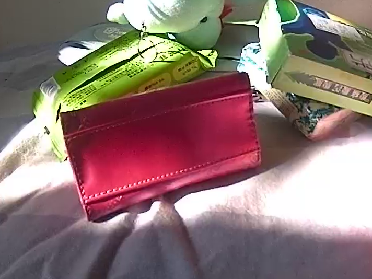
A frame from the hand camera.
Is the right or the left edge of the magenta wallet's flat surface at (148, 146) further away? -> The right edge.
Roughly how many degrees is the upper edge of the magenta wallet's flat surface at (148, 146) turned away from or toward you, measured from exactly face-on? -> 6 degrees toward me.
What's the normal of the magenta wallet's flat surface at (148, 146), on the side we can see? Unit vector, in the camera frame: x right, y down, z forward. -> x=0.27, y=0.09, z=-0.96
